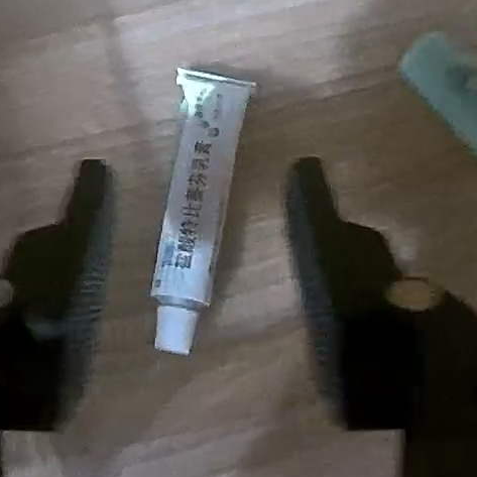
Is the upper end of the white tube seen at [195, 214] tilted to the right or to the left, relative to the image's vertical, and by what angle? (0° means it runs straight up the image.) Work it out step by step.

Ends: upper [221, 74]; lower [168, 352]
Result: Right by 11°.

